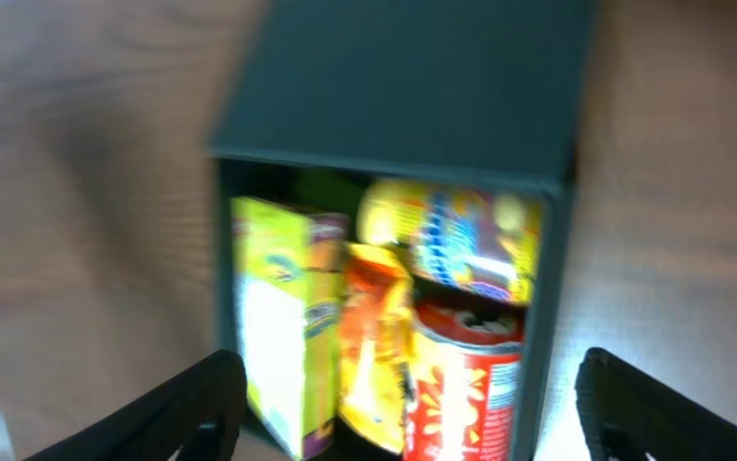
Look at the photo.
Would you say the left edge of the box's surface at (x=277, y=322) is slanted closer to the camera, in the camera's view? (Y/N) N
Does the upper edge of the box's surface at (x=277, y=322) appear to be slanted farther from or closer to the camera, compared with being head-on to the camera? closer
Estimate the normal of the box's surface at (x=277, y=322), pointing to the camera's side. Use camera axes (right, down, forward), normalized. (-0.69, 0.10, -0.72)
